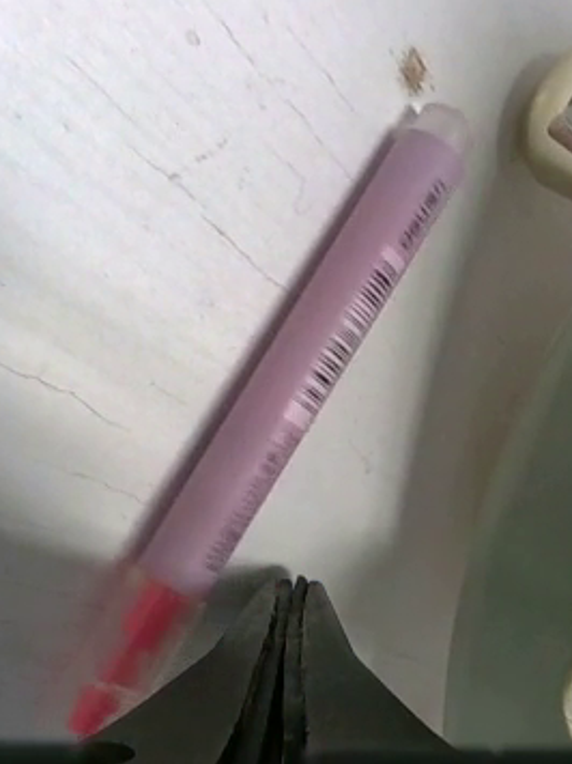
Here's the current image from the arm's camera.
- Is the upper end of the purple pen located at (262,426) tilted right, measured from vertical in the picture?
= Yes
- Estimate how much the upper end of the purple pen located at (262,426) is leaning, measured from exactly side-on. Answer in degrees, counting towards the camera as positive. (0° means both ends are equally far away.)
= -4
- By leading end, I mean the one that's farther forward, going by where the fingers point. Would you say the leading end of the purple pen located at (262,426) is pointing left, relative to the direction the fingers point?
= No
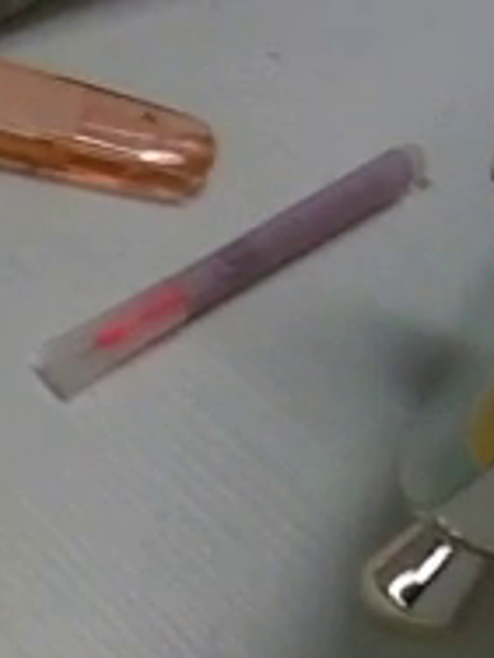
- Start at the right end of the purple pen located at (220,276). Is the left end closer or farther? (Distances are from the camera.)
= Closer
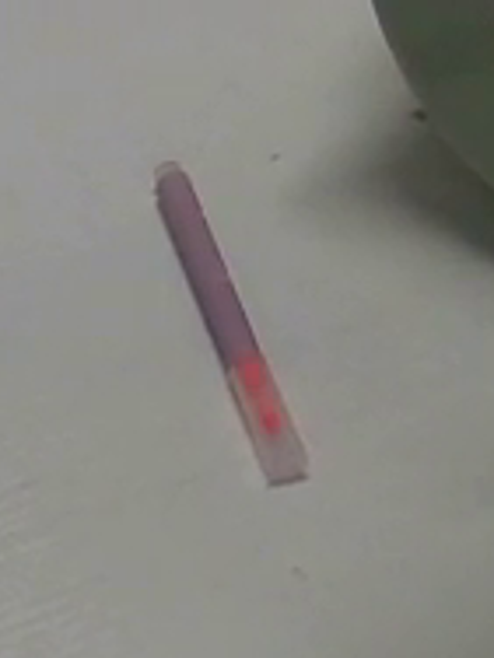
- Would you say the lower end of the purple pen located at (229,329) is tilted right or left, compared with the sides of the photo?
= Right
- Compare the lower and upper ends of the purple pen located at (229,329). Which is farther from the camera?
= The upper end
